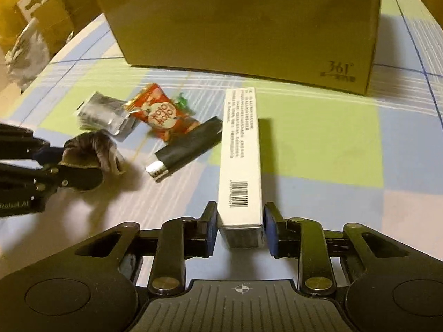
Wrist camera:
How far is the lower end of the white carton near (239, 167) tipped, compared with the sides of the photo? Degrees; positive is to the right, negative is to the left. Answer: 0
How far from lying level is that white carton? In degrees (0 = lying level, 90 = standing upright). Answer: 5°
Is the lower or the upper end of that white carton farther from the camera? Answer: Upper
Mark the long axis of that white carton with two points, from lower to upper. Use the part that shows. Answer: (240, 248) and (239, 87)
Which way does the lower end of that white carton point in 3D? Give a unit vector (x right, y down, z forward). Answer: x=-0.04, y=0.78, z=-0.63
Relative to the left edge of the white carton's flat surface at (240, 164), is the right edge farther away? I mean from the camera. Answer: Nope
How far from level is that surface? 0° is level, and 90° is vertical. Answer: 5°
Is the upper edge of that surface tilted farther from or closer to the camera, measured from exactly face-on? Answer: Farther
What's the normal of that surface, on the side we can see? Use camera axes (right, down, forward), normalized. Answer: x=-0.16, y=-0.62, z=-0.76
